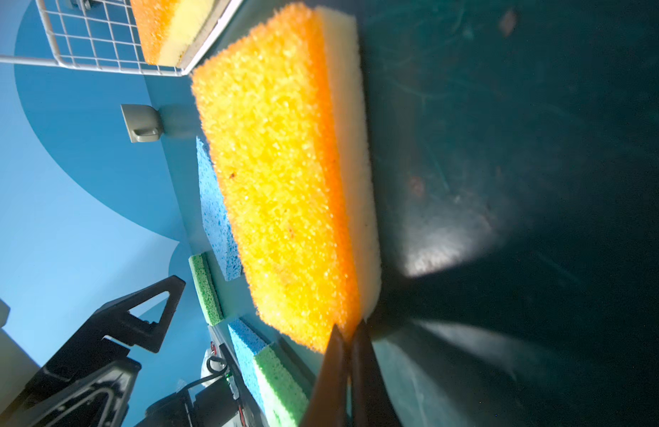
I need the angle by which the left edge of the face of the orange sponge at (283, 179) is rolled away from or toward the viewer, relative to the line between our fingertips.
Away by 39 degrees.

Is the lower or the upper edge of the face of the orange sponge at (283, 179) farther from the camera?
Lower.

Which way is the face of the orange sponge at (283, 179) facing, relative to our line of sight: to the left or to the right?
Left.

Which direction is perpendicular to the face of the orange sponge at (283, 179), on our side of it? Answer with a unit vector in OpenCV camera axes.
x=-0.66, y=0.32, z=-0.68

